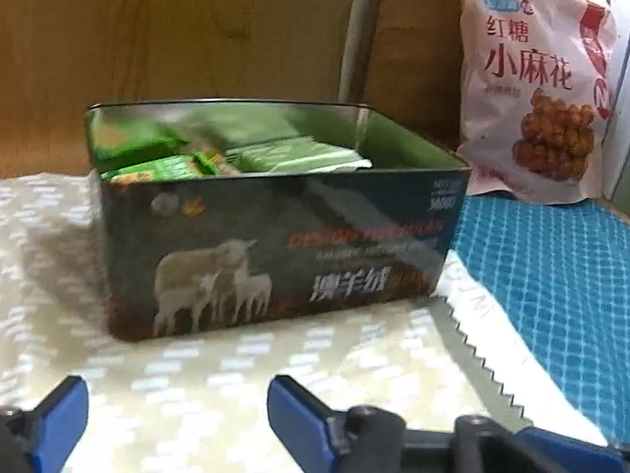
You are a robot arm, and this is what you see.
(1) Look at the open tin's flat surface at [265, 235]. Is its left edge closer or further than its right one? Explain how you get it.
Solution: Normal (right, down, forward): x=0.45, y=0.48, z=-0.75
Result: Closer.
